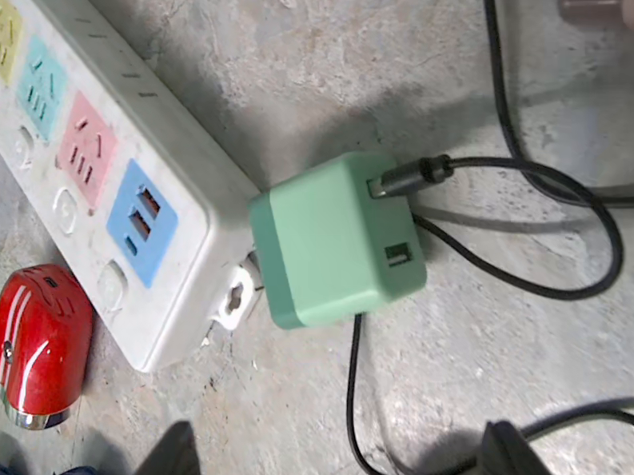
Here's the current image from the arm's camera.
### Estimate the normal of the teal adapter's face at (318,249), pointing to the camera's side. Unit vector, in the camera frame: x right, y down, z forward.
x=-0.61, y=0.10, z=-0.79

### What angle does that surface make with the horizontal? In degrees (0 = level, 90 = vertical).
5°

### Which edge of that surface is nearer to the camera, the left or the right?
right

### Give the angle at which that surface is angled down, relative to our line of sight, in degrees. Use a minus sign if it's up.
8

